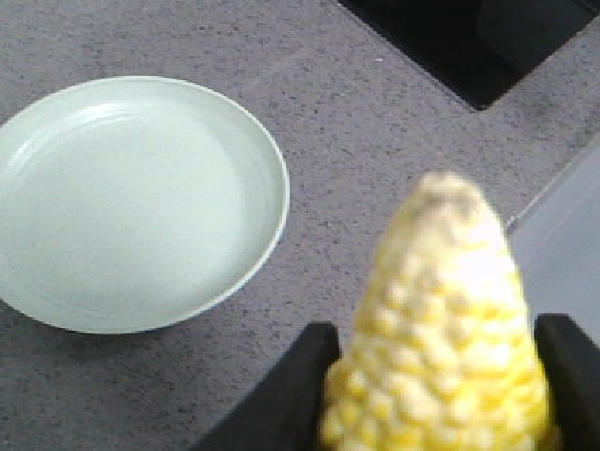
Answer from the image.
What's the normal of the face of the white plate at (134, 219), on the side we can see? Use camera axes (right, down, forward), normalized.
(0.06, -0.50, -0.86)
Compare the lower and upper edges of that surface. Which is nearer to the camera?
the lower edge
